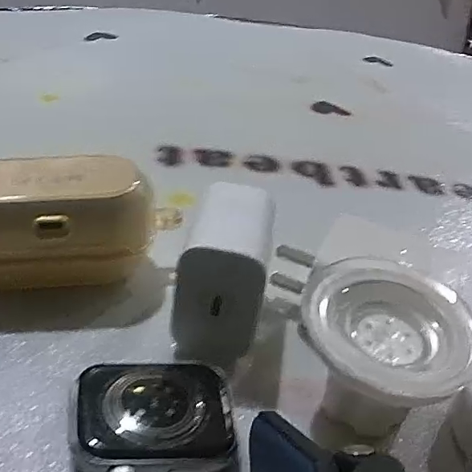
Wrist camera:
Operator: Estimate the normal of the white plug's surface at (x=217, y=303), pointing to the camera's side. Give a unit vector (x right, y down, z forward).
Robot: (-0.14, 0.46, -0.88)
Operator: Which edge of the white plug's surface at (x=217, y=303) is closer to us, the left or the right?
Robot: The right edge.
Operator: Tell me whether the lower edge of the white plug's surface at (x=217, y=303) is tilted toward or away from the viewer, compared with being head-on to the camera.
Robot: Away from the viewer.
